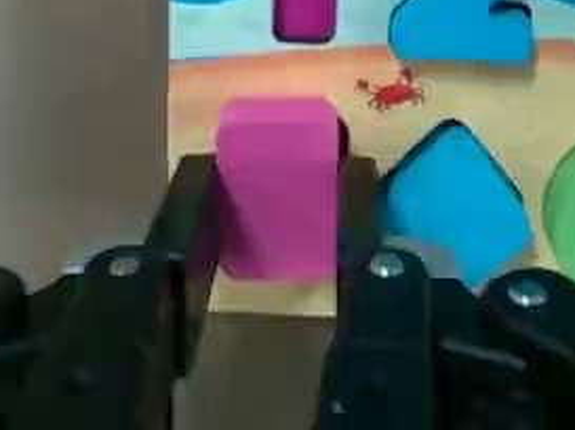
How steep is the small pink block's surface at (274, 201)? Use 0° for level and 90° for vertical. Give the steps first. Normal (right, down, forward): (0.00, 0.44, -0.90)
Up: (-0.06, 0.47, -0.88)
Result: 4 deg
